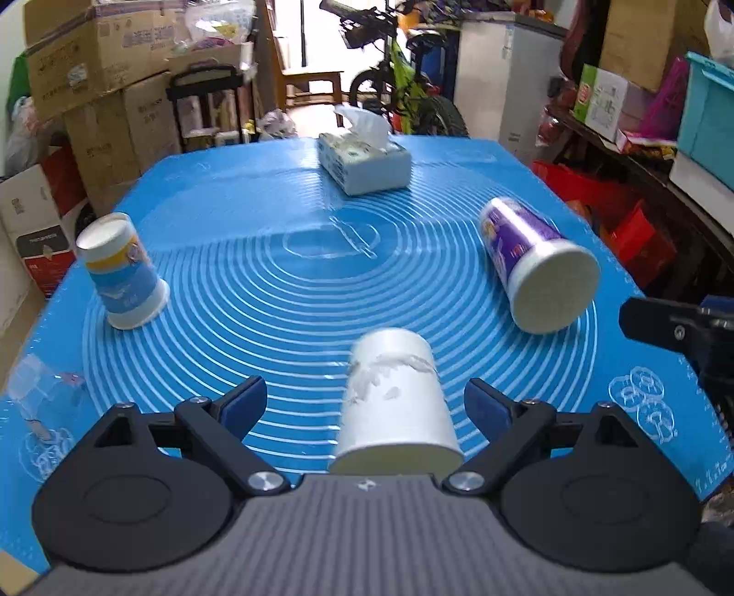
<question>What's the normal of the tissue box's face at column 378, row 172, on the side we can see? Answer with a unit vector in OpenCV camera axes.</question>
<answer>(0.38, 0.60, -0.70)</answer>
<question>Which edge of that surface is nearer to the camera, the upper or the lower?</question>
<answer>upper</answer>
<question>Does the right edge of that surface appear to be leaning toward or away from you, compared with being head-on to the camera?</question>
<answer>away</answer>
